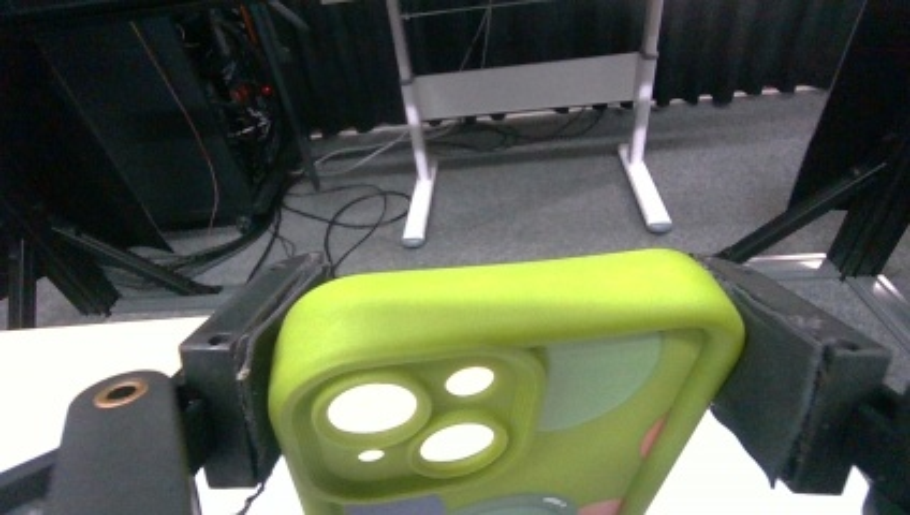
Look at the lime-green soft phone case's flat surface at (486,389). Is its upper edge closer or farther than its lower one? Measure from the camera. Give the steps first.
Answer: Normal (right, down, forward): [0.16, 0.55, -0.82]
Result: Closer.
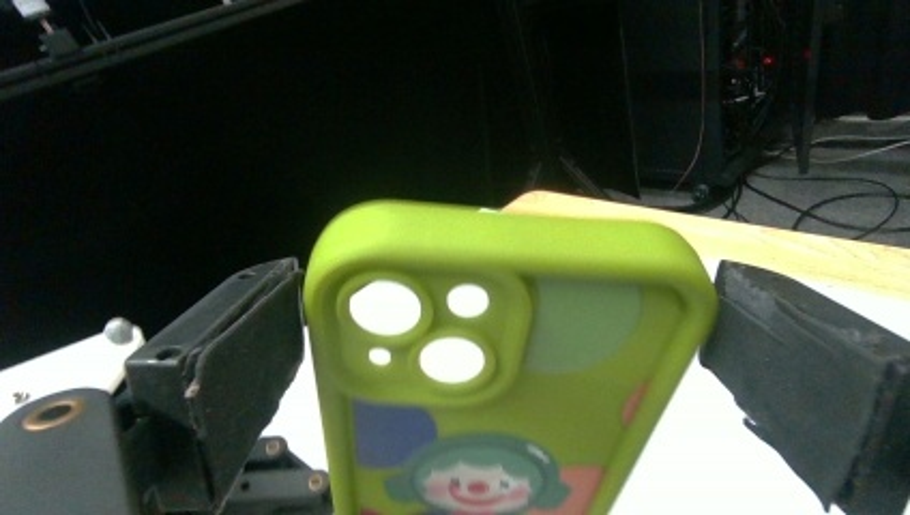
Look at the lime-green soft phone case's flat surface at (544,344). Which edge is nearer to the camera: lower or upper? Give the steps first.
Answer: Normal (right, down, forward): [-0.01, 0.58, -0.81]
Result: The upper edge.
